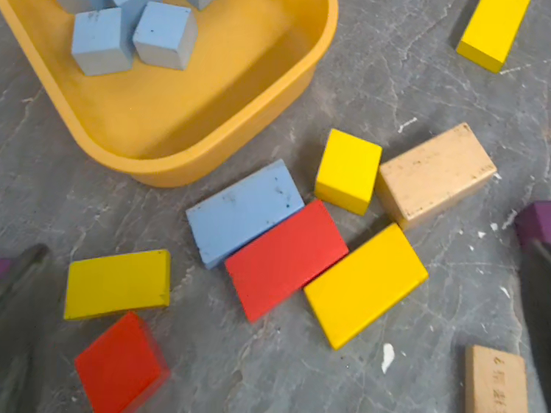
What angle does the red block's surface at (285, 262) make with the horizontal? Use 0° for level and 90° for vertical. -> 1 deg
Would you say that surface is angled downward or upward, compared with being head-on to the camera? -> upward
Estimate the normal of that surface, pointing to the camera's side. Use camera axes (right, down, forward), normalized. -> [-0.02, -0.24, -0.97]
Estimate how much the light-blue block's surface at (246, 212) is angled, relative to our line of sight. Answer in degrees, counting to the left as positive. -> 3
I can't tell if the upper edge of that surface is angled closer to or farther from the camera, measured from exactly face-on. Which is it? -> farther from the camera
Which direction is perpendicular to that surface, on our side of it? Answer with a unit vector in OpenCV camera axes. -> [0.00, -0.23, -0.97]
